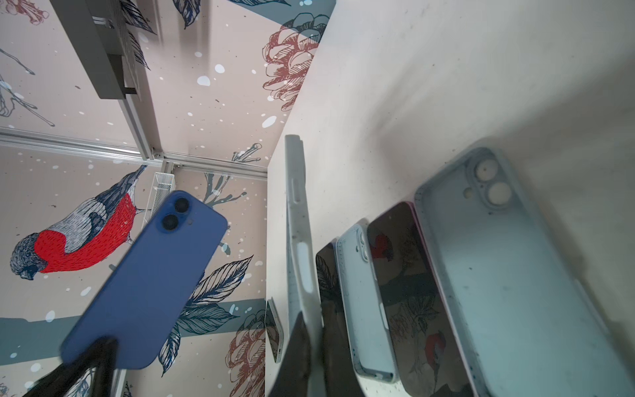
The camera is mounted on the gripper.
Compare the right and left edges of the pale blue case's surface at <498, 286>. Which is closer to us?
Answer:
the right edge
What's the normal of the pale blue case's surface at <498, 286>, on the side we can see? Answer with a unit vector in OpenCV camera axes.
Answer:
x=-0.91, y=-0.10, z=-0.41
